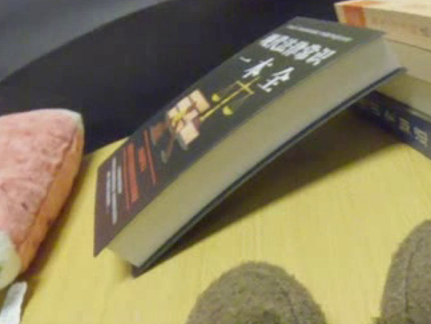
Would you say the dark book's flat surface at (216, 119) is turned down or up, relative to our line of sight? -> up
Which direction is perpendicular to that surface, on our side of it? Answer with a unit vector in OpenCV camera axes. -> x=-0.66, y=-0.61, z=-0.45
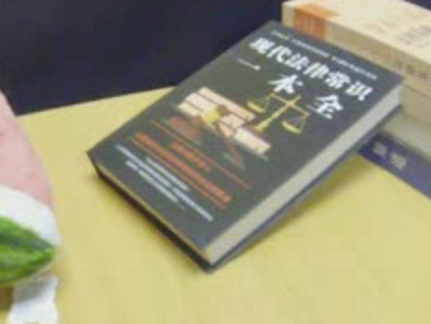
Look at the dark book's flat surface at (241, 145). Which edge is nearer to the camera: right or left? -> the right edge
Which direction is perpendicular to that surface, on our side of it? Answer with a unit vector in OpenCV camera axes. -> x=-0.20, y=-0.64, z=-0.74
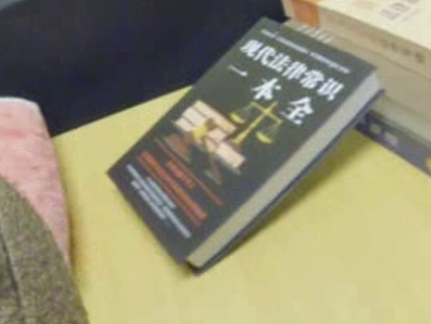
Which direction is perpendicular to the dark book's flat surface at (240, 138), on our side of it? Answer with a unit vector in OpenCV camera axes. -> x=-0.47, y=-0.46, z=-0.75
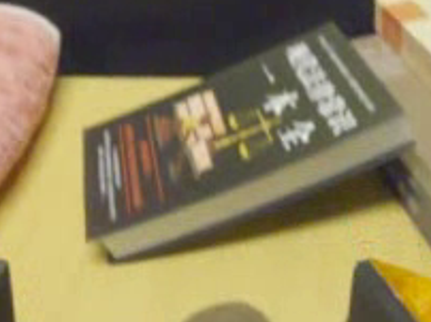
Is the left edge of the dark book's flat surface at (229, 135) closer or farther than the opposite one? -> farther
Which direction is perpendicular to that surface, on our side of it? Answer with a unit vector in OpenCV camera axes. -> x=-0.41, y=-0.64, z=-0.65
